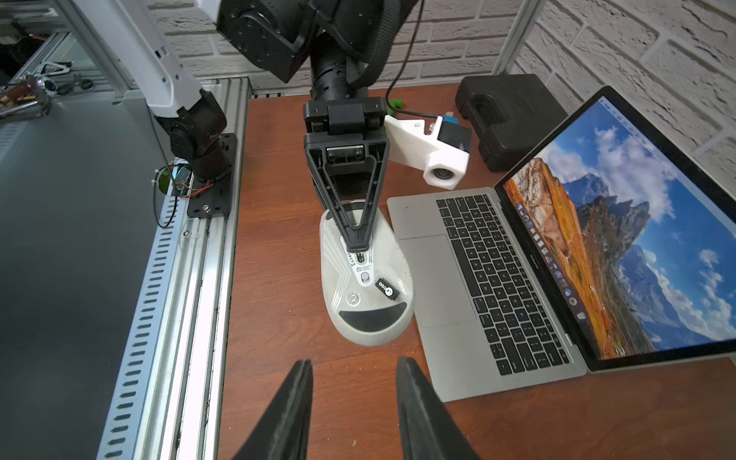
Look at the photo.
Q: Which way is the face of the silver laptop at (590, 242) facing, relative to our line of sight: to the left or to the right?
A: Left.
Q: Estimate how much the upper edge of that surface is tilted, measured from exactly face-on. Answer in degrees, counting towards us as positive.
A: -1
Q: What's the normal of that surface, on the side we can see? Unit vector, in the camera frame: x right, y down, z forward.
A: x=-0.92, y=-0.03, z=-0.38
